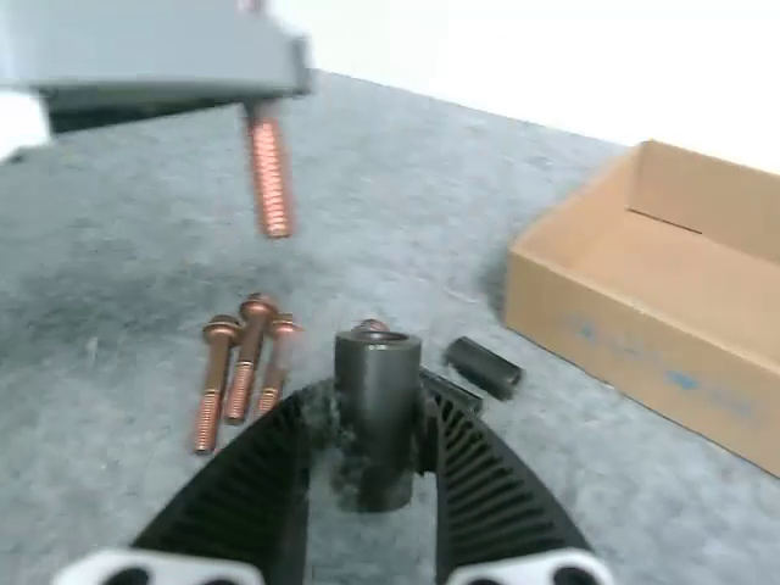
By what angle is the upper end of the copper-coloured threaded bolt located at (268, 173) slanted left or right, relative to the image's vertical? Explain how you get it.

Ends: upper (259, 105); lower (277, 238)
Result: left by 8 degrees

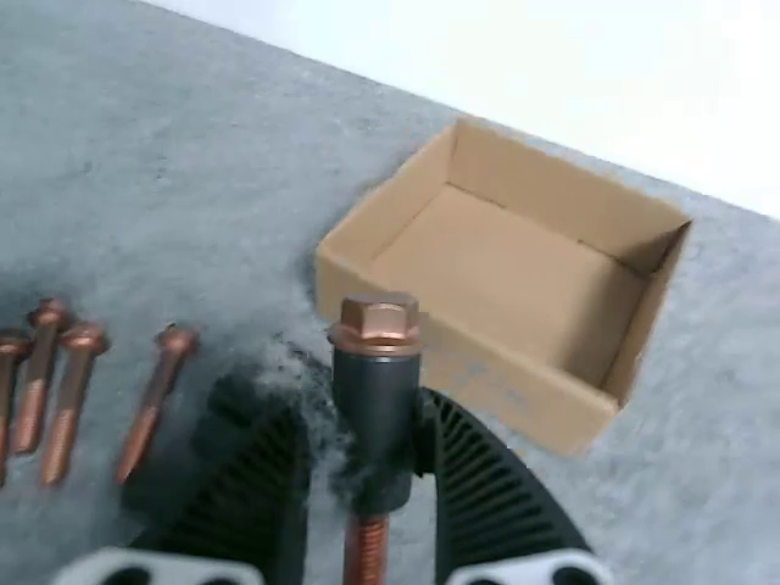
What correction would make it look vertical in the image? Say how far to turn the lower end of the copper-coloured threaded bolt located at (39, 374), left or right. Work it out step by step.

Ends: lower (24, 453); upper (53, 298)
Result: turn it right by 11 degrees

